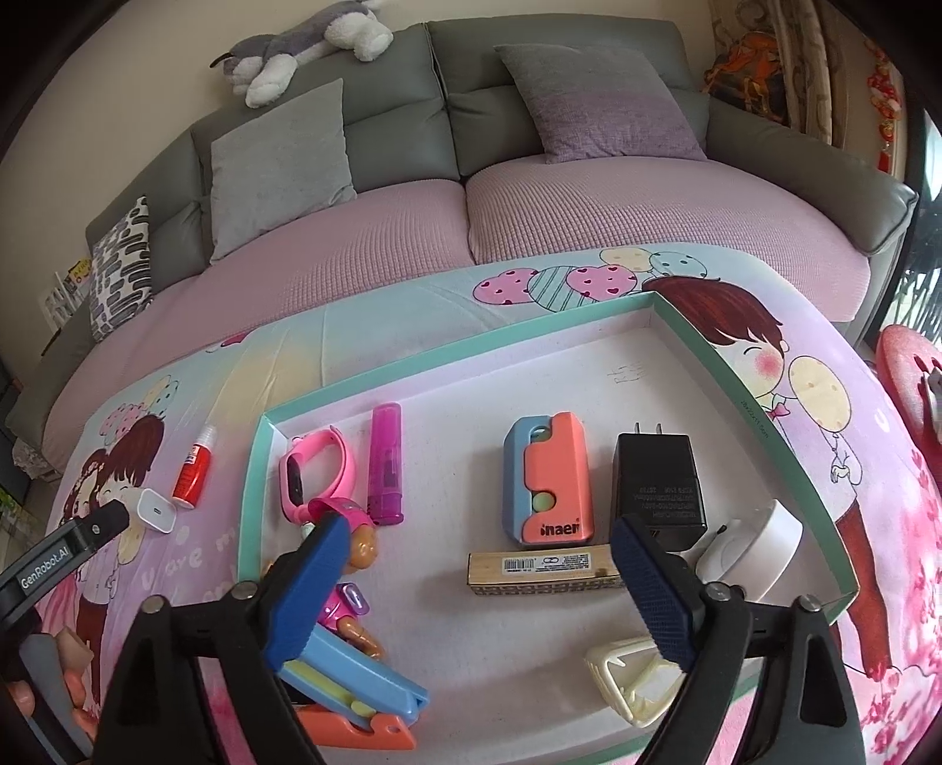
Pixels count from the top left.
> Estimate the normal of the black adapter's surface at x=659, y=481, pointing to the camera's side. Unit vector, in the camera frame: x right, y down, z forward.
(-0.20, -0.72, -0.66)
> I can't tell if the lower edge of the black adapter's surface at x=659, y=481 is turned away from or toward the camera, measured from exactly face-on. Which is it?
Toward.
